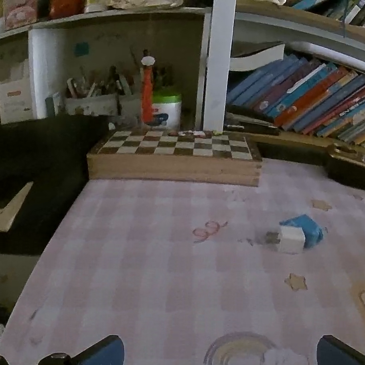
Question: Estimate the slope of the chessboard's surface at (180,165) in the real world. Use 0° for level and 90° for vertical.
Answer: 83 degrees

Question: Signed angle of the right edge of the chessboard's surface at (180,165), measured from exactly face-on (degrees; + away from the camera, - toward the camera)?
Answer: -4

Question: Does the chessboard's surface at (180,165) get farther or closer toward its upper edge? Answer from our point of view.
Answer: Closer

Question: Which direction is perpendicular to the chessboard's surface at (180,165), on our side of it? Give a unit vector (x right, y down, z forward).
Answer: [-0.06, 0.33, -0.94]

